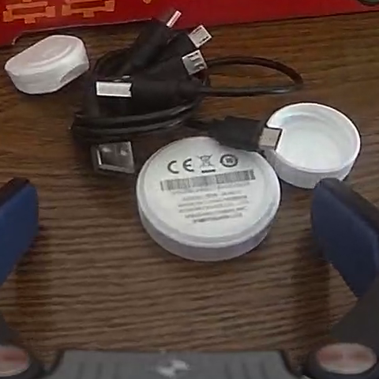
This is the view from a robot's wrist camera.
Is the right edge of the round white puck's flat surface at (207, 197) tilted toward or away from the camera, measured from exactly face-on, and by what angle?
Away from the camera by 4°.
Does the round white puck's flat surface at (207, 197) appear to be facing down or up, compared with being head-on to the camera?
Up.
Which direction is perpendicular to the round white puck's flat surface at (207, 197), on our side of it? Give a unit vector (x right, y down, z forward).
(0.03, -0.61, -0.79)
